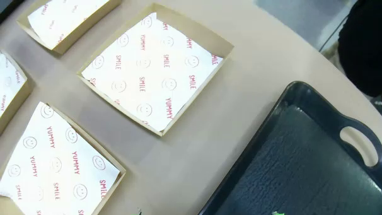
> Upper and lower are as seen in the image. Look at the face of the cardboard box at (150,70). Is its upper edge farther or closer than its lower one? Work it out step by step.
Normal (right, down, forward): x=0.08, y=-0.36, z=-0.93
Result: farther
